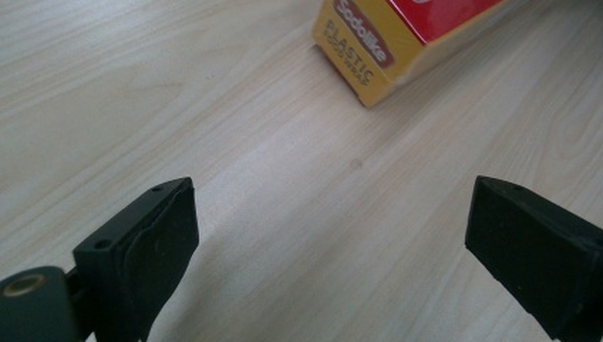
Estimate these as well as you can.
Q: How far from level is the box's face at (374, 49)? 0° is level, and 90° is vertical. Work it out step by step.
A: Normal (right, down, forward): (-0.75, 0.52, -0.42)
Up: (0.18, -0.37, -0.91)
Result: 87 deg.
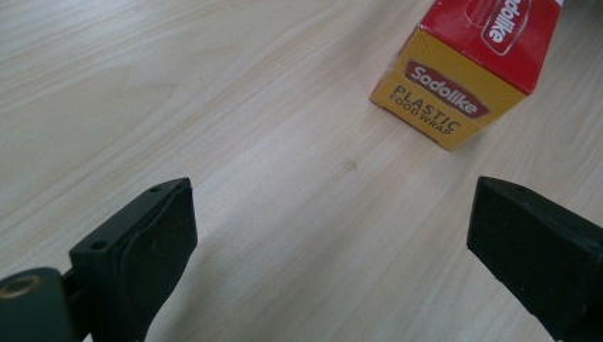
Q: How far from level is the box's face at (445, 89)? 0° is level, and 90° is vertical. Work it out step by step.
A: Normal (right, down, forward): (-0.49, 0.74, -0.46)
Up: (0.19, -0.38, -0.91)
Result: 88 deg.
